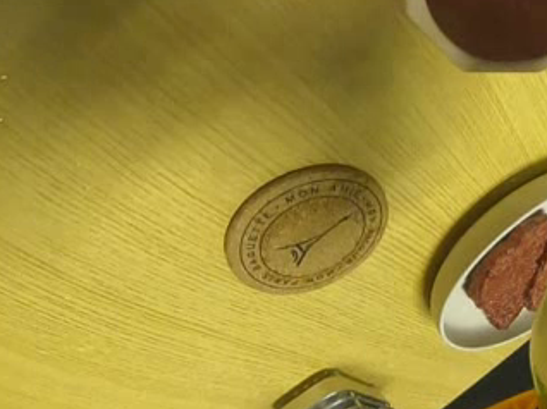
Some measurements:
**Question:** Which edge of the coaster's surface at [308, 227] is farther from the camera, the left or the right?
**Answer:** right

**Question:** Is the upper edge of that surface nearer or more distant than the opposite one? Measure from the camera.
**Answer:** nearer

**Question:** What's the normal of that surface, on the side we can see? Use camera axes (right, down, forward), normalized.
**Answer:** [0.32, 0.63, -0.71]

